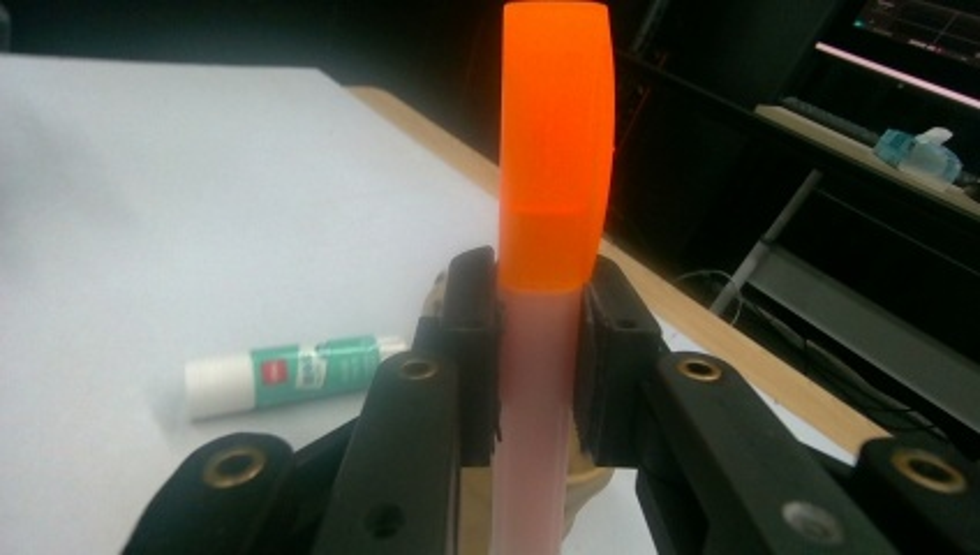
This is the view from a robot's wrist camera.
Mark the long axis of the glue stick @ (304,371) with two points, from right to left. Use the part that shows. (407,351) and (186,395)
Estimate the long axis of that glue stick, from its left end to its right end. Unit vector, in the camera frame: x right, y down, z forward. [0.83, -0.10, 0.55]
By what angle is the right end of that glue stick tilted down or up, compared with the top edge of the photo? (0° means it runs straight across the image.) up by 11°
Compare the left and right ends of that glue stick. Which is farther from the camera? right
